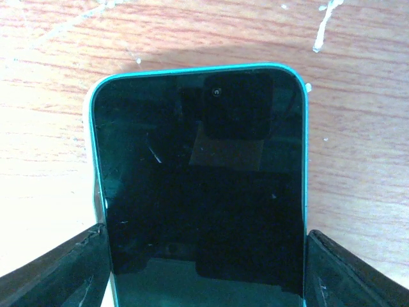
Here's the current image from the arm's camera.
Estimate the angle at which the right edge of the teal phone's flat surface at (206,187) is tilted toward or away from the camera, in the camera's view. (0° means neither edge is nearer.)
toward by 1°

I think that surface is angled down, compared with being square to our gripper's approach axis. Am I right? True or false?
false

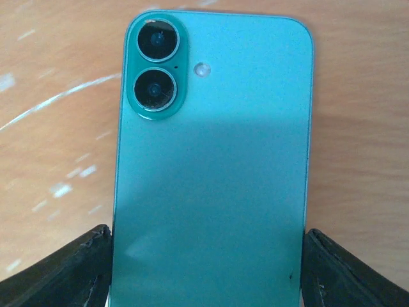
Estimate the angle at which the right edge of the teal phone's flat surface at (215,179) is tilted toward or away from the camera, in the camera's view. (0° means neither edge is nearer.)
away by 3°

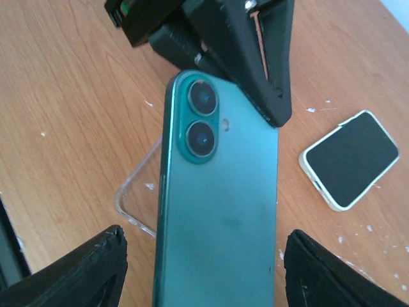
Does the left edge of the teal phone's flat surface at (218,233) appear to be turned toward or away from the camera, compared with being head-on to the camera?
toward

